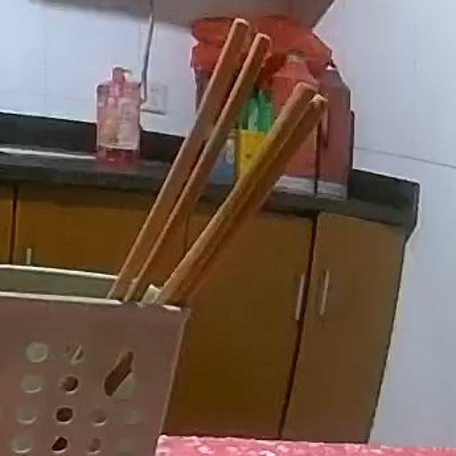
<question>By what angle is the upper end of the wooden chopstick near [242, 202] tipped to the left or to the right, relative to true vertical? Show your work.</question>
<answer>Ends: upper [318, 91]; lower [161, 310]
Axis, lower to upper (right, down, forward): (0.62, -0.77, -0.12)
Up: (0.16, -0.98, -0.08)
Result: 29 degrees right</answer>
